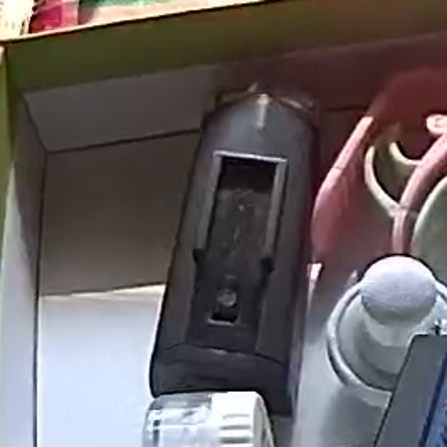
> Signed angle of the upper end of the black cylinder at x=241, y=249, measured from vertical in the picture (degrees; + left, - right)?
-8
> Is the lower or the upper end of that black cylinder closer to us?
the lower end
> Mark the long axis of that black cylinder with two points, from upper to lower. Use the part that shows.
x=267, y=88 and x=222, y=411
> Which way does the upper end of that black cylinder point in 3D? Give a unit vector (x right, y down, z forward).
x=0.14, y=-0.84, z=0.52
